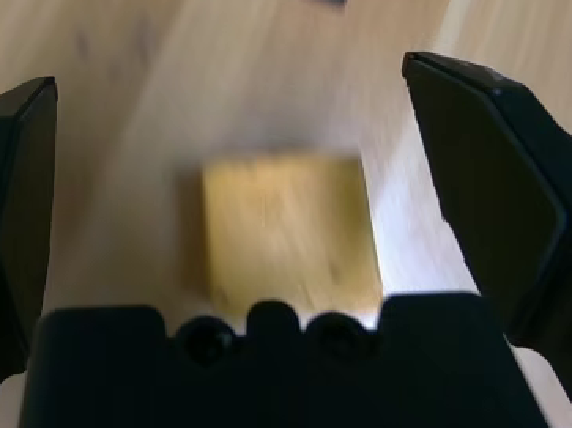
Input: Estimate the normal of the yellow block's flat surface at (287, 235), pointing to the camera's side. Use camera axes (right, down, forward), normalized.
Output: x=0.15, y=-0.07, z=-0.99
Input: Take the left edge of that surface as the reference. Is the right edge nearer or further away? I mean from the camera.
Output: further away
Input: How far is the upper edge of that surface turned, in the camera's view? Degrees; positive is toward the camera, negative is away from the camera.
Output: -2
